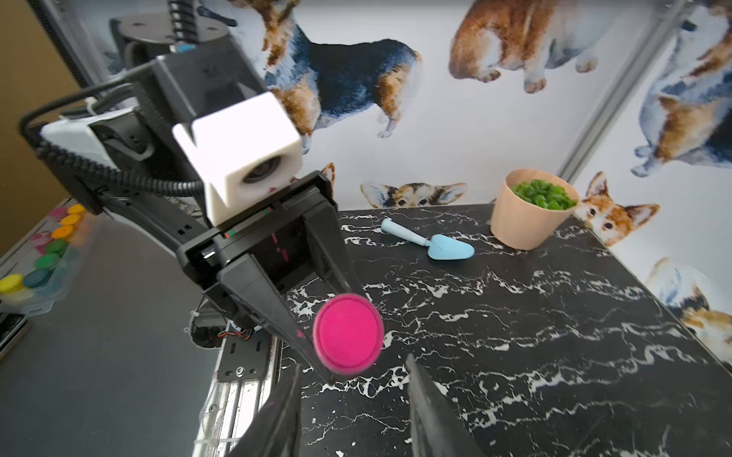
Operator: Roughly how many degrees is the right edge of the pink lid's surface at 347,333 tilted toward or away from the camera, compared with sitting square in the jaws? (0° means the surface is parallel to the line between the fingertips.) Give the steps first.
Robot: Normal (right, down, forward): (0.01, -0.50, -0.87)
Line between the fingertips: (1.00, 0.01, 0.03)
Result: 1° toward.
